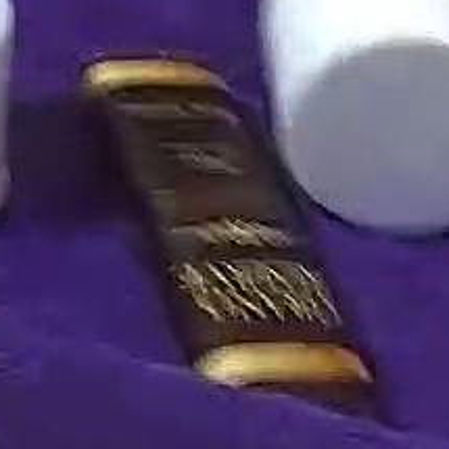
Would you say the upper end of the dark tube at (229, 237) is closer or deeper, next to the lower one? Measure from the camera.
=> Deeper.
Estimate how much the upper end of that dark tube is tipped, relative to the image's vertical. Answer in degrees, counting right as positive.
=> -25
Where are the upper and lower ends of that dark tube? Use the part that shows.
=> (129, 43) and (317, 437)
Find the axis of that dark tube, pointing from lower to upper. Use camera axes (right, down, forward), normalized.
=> [-0.32, -0.69, 0.65]
